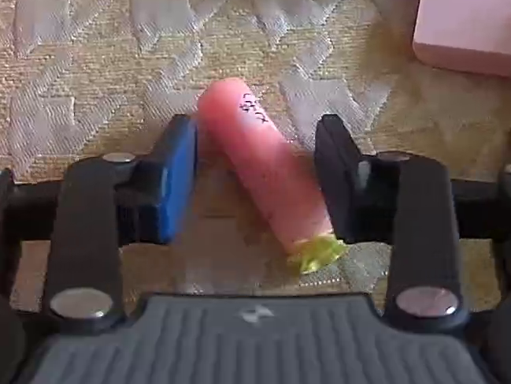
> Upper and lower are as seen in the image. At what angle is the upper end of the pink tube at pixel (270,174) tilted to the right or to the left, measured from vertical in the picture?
Left by 31 degrees
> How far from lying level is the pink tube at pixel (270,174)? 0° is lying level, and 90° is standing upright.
7 degrees
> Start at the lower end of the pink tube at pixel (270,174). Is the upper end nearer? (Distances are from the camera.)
No
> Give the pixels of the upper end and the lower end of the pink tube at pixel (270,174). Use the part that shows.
(214,82) and (326,265)
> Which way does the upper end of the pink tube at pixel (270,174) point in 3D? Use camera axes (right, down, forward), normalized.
[-0.43, -0.76, 0.49]
